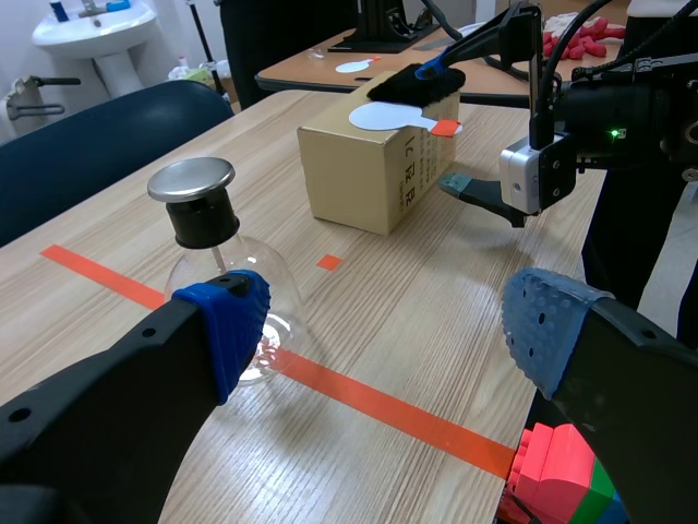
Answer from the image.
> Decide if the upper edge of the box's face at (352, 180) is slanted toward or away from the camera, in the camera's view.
Toward
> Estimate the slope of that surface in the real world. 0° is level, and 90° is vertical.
90 deg
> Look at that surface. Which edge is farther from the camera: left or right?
Left
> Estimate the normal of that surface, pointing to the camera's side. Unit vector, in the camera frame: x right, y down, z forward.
[-0.53, 0.60, -0.61]
